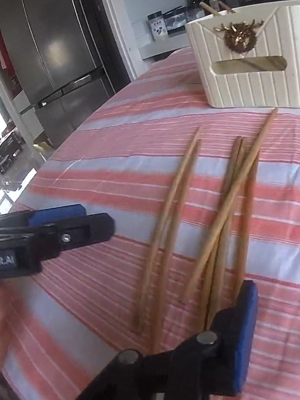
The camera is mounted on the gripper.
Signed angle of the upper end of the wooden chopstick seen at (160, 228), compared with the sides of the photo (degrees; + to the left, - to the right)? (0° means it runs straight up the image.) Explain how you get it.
Ends: upper (199, 126); lower (133, 332)
Result: -18
